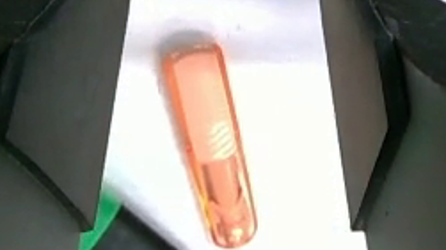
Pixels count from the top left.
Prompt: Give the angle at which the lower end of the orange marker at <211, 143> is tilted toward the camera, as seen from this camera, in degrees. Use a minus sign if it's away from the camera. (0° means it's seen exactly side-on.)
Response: -13

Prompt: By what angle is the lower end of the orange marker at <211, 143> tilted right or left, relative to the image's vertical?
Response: 13 deg right

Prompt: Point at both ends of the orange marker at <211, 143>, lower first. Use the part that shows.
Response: <235, 247> and <190, 47>

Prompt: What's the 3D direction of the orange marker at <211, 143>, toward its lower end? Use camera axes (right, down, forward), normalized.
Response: x=0.24, y=0.95, z=0.20

